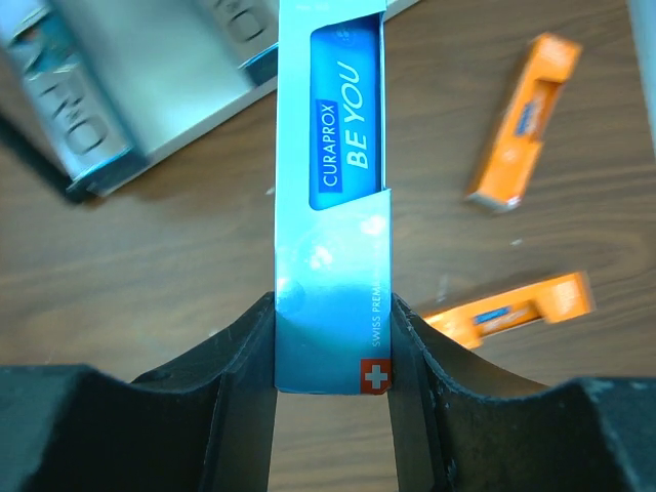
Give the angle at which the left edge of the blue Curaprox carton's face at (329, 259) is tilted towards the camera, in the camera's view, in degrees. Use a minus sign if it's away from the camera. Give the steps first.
Normal (right, down, forward): x=0.00, y=-0.13, z=-0.99
Result: 0
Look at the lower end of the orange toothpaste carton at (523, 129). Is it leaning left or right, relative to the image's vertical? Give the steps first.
Ends: lower (491, 210); upper (560, 35)
Result: left
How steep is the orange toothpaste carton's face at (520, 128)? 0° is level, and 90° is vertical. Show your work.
Normal (right, down, forward): x=0.00, y=-0.04, z=-1.00
Up: x=-0.01, y=-0.07, z=-1.00
Result: 2 degrees
